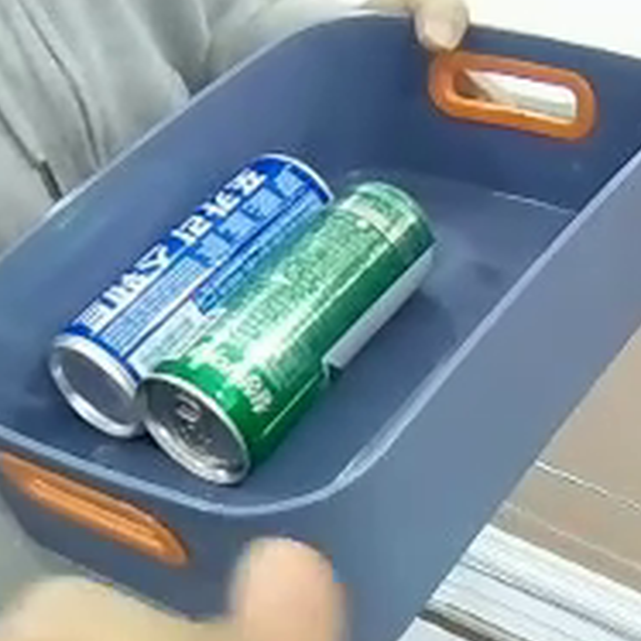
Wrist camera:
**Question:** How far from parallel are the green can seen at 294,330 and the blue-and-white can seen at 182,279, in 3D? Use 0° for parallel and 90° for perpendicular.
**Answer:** 1 deg

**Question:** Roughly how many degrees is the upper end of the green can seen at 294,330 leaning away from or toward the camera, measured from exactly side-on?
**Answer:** 30 deg away from the camera

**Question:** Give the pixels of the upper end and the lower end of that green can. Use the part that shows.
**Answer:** 418,205 and 174,459

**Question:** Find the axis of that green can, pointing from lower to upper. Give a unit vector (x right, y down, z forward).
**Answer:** [0.59, -0.63, 0.51]

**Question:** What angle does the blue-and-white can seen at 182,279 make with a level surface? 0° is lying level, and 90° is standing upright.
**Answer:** 0 deg

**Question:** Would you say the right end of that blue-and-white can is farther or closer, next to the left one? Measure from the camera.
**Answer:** farther

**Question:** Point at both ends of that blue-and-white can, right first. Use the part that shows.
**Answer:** 307,163 and 62,399

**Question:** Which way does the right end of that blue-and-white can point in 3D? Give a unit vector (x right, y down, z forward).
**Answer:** [0.58, -0.62, 0.53]

